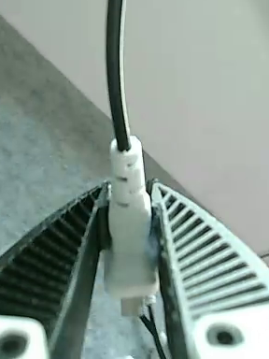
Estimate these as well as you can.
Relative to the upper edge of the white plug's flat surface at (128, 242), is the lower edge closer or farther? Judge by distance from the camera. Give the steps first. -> Normal (right, down, forward): [-0.10, 0.30, -0.95]
Result: Farther
